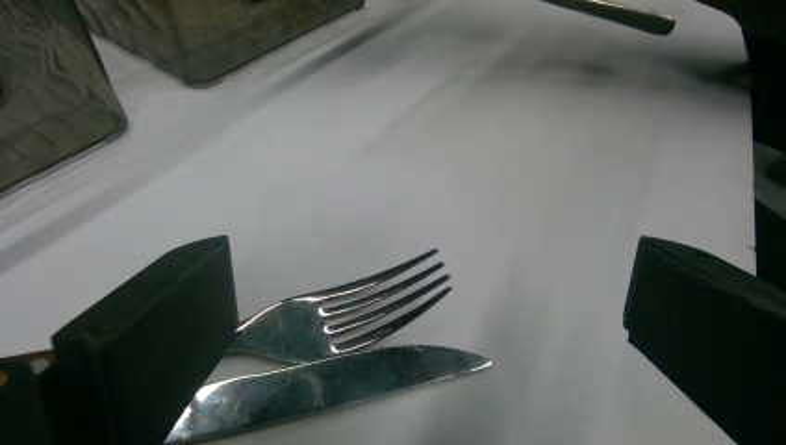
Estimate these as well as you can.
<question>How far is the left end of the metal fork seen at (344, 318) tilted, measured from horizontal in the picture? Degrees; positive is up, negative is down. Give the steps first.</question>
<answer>Ends: left (226, 352); right (452, 286)
Result: -16</answer>
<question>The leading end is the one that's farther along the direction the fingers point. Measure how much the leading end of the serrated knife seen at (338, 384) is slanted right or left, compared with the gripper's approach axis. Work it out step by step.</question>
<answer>Ends: right (487, 351); left (165, 420)
Axis, left to right (right, down, forward): (0.96, -0.11, 0.27)
Fingers: (0.00, -0.30, 0.95)
Result: Right by 73°.</answer>
